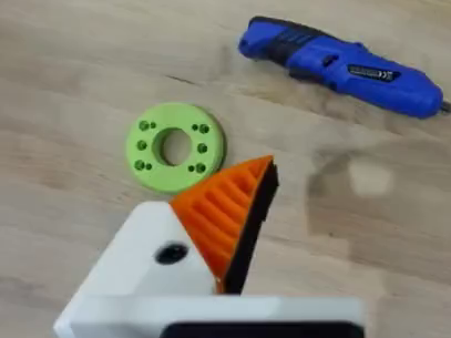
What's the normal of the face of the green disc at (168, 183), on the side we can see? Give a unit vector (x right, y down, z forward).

(-0.27, -0.03, -0.96)

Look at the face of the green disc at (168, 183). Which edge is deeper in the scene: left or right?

the left edge

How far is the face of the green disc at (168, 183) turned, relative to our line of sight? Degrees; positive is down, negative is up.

0

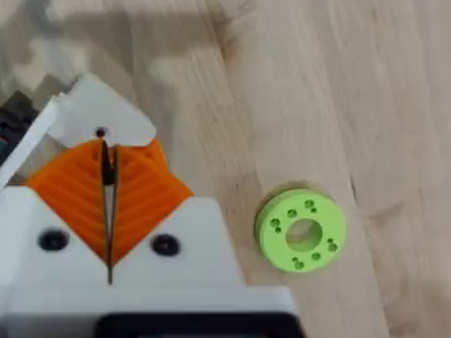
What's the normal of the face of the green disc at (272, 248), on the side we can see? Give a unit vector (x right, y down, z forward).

(0.30, 0.29, -0.91)

